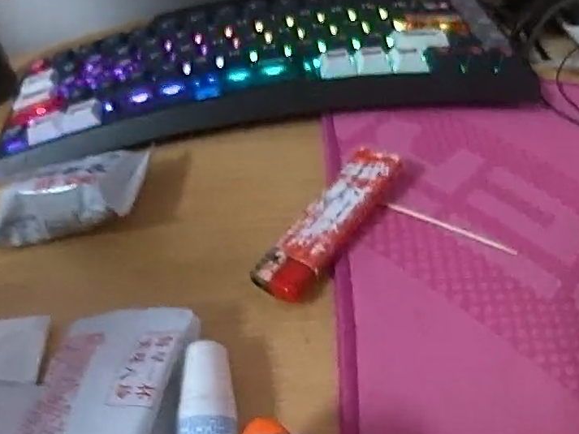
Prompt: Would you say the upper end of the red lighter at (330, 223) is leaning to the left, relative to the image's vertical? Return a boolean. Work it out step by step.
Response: Ends: upper (391, 150); lower (270, 297)
Result: False

